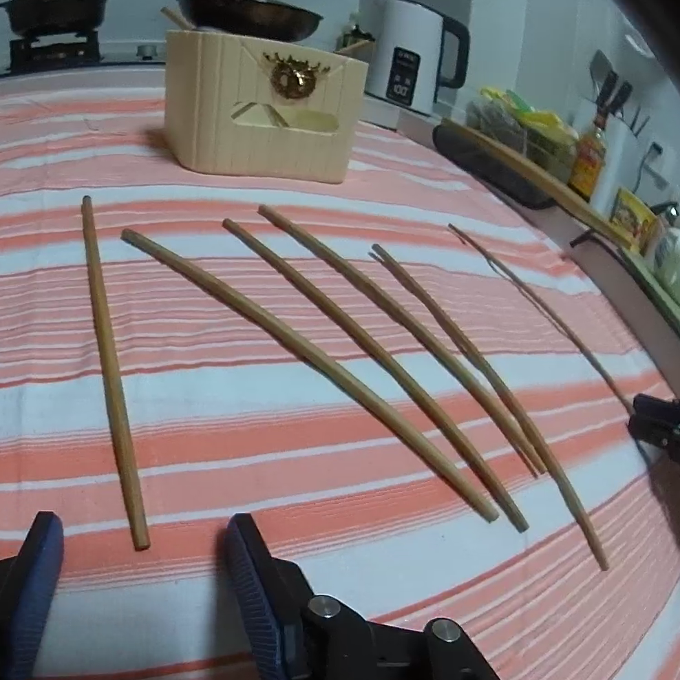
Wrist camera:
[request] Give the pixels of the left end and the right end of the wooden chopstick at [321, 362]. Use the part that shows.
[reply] [123, 230] and [496, 519]
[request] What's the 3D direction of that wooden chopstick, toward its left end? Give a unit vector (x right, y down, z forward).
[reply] x=-0.79, y=-0.56, z=0.25
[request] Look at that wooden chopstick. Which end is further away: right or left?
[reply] Left
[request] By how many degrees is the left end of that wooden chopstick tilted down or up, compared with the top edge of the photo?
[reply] 38 deg up
